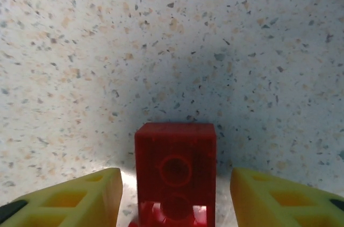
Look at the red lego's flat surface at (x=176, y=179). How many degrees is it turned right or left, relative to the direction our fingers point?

Left by 7°.

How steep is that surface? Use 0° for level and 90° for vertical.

1°.

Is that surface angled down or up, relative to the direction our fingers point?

Up.

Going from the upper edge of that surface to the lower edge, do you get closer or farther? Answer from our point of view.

Farther.

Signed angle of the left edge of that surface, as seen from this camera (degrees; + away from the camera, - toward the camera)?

7

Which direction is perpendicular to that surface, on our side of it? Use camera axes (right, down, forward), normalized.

[-0.12, 0.18, -0.98]

